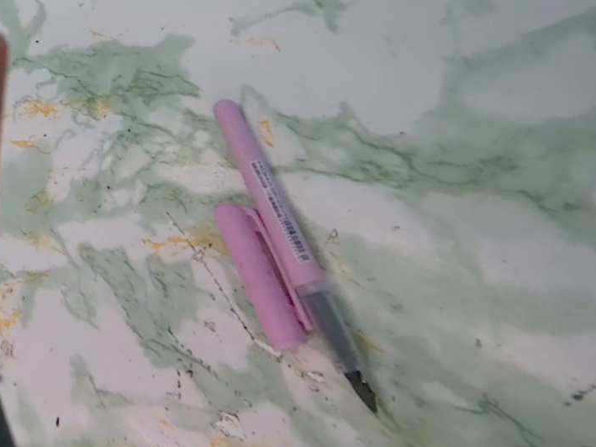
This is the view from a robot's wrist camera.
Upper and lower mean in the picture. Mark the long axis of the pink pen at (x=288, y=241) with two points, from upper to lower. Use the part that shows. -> (x=221, y=101) and (x=369, y=413)
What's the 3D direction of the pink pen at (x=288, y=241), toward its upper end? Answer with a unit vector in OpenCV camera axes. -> (-0.36, -0.92, 0.13)
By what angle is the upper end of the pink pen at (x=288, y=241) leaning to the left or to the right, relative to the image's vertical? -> left by 25°
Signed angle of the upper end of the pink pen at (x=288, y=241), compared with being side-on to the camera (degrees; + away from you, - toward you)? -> 7
